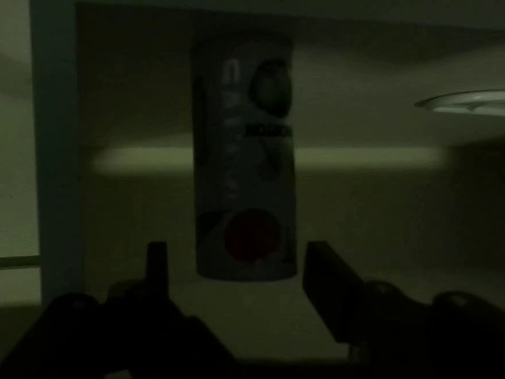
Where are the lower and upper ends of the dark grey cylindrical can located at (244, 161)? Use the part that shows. (251, 280) and (237, 34)
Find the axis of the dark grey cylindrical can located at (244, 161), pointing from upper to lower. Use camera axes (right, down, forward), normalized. [0.06, 1.00, -0.01]
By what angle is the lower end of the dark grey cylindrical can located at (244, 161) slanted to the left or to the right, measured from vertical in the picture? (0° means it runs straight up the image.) 3° right
